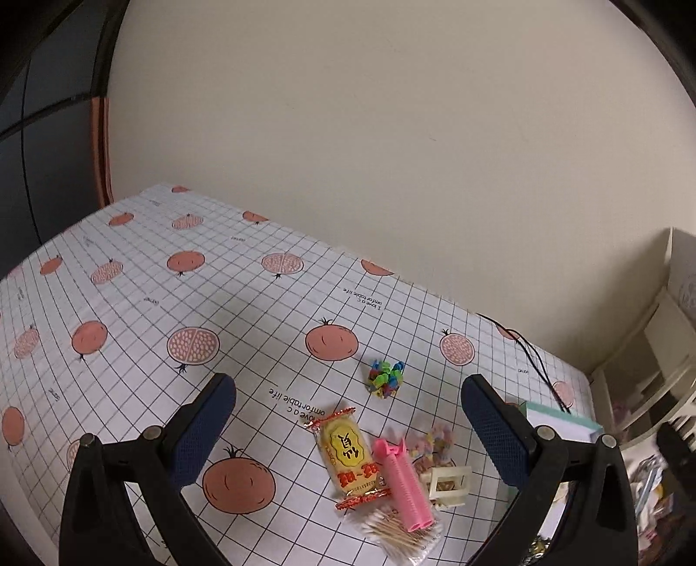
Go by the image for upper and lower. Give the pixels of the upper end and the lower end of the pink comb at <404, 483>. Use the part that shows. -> <385, 436> and <422, 529>
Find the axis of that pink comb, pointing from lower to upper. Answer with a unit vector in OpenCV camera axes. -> x=-0.19, y=-0.30, z=0.93
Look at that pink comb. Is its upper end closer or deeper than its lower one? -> deeper
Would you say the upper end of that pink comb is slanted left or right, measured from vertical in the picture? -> left
